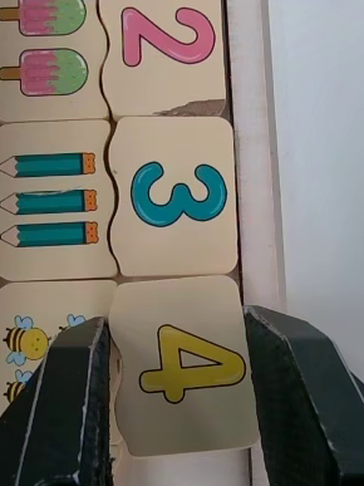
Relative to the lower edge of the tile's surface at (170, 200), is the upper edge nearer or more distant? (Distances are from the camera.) More distant.
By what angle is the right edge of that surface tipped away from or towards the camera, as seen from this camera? Away from the camera by 6°.
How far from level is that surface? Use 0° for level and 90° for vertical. 1°.
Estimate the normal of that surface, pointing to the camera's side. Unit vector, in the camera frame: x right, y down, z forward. [0.13, -0.17, -0.98]
